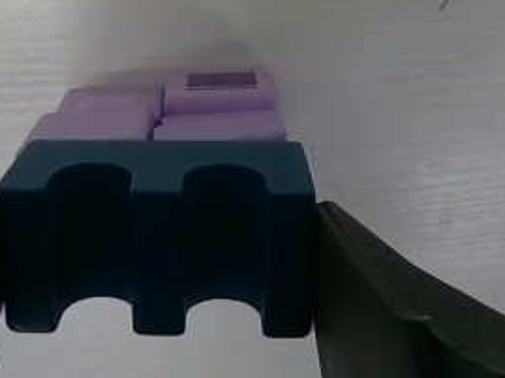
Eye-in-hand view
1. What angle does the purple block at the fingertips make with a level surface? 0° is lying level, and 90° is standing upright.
2°
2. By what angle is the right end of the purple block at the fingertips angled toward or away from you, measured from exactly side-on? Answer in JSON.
{"direction": "away", "degrees": 3}
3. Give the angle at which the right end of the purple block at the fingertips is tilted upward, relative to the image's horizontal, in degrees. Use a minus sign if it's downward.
2
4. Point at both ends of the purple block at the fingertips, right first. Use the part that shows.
(285, 124) and (152, 130)
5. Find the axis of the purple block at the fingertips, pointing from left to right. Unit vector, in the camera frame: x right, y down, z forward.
x=0.99, y=-0.05, z=0.09
